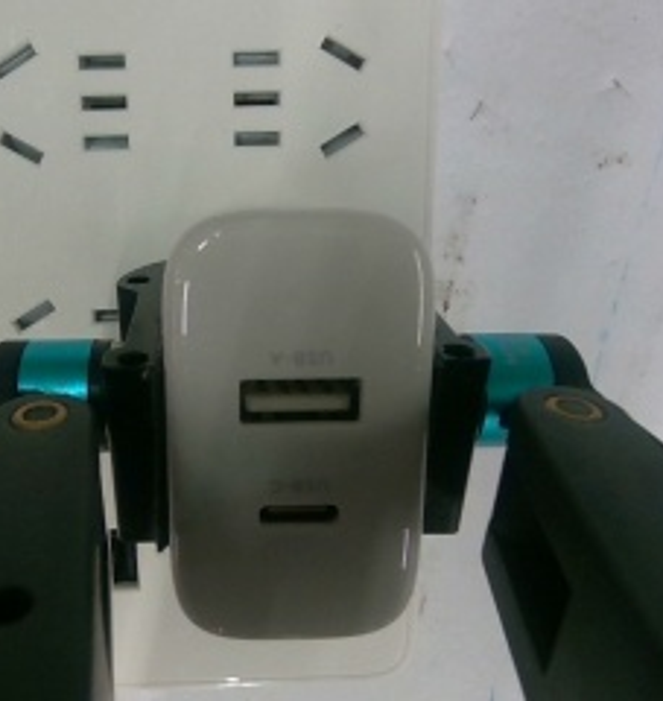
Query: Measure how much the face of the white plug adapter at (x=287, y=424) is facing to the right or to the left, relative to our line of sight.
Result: 5 degrees right
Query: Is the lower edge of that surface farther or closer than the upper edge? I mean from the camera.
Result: Farther
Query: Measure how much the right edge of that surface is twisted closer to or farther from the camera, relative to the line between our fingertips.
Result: 2 degrees closer
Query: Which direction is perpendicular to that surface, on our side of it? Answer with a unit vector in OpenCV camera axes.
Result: [0.15, 0.18, -0.97]
